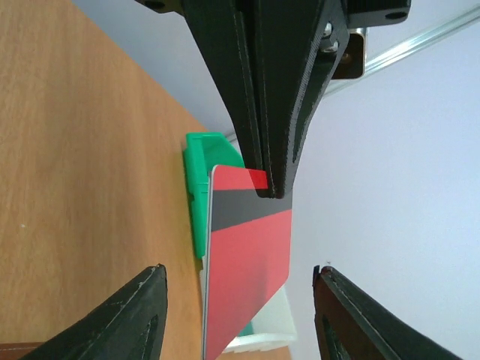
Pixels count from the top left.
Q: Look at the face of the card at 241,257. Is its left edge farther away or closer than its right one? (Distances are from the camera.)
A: Closer.
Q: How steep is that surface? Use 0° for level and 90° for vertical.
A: 26°.
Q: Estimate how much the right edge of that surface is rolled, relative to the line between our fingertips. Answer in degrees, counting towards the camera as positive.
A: -66
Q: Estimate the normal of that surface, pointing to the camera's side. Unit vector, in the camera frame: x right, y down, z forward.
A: (0.91, 0.02, -0.41)
